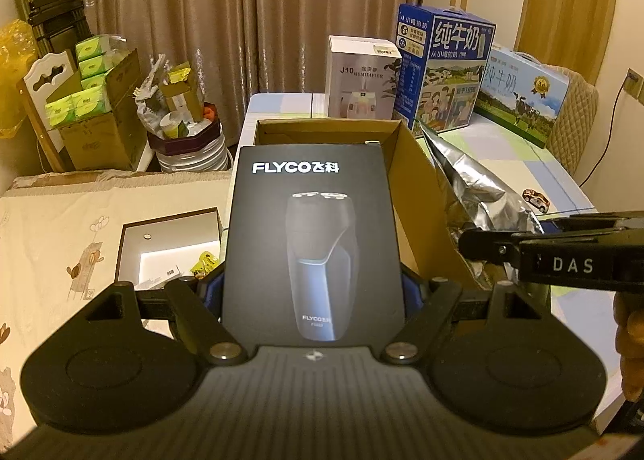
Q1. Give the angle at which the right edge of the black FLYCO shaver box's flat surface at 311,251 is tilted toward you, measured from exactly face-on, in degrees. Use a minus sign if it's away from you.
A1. 0

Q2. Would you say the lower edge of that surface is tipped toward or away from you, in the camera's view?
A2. toward

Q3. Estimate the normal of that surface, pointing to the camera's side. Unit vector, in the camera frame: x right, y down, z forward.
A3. (0.04, -0.40, -0.91)

